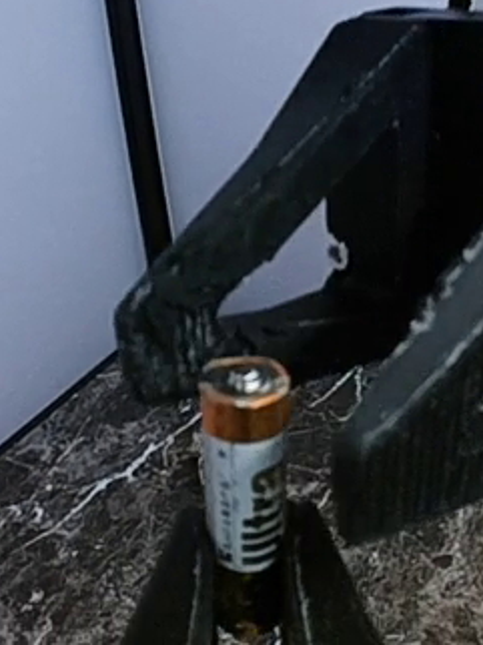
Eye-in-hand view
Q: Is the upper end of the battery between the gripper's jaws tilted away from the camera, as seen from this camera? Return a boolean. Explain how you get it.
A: Ends: upper (245, 357); lower (246, 640)
Axis, lower to upper (right, down, forward): (-0.01, -0.89, -0.46)
Result: false
